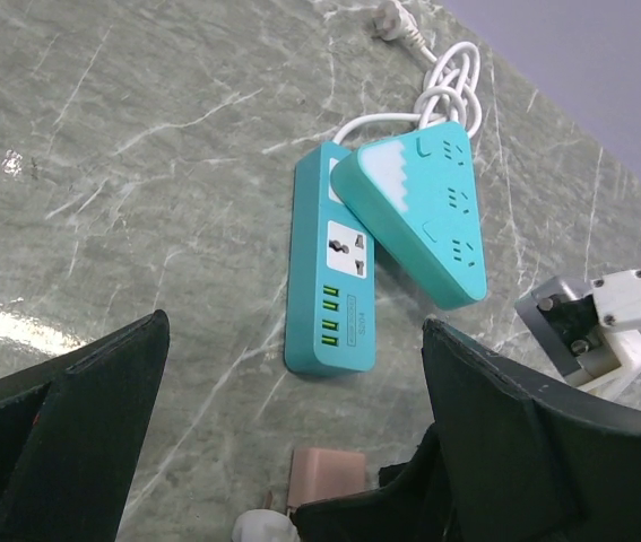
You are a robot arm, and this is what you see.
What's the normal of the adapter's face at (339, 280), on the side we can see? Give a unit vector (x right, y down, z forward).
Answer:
(0.59, -0.28, -0.76)
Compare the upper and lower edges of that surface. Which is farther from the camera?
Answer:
the upper edge
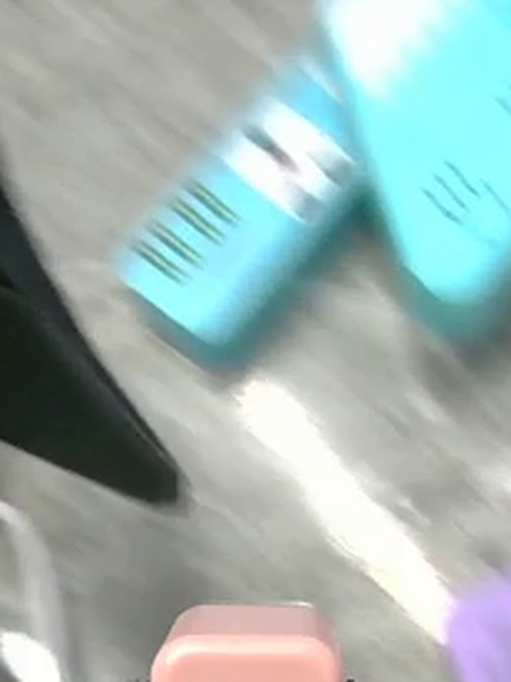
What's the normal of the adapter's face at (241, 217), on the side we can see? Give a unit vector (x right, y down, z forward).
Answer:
(-0.13, -0.42, -0.90)
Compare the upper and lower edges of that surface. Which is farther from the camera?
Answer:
the upper edge
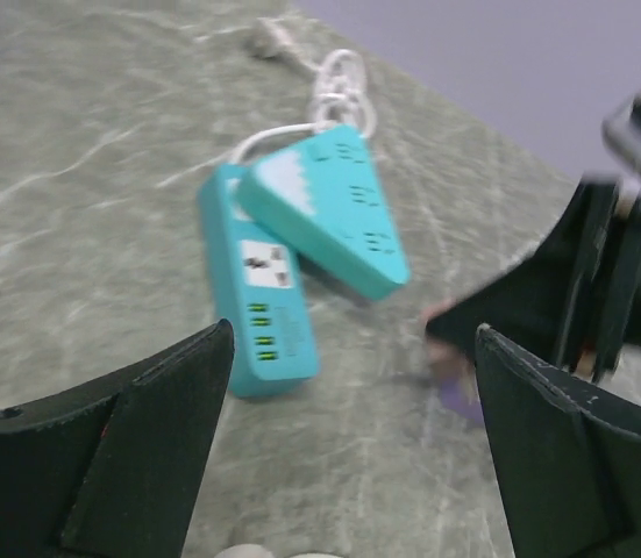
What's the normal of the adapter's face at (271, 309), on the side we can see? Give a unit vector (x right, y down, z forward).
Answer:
(0.57, -0.45, -0.69)
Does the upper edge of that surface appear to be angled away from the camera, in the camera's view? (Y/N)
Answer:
Y
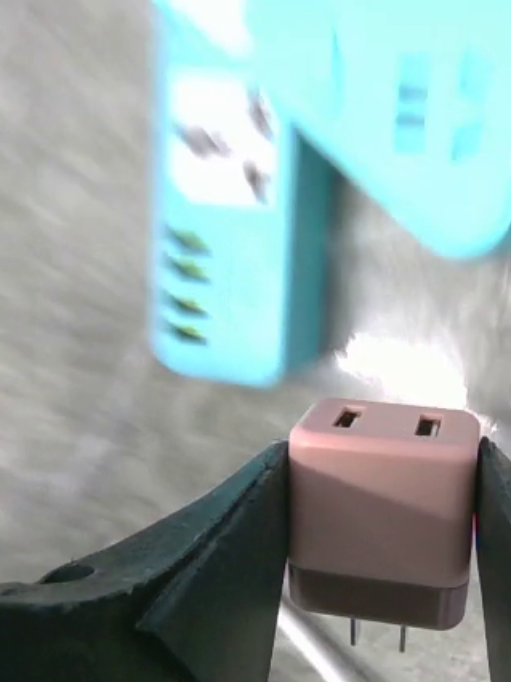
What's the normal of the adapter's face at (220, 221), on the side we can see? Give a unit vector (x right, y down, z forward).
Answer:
(-0.47, 0.15, -0.87)
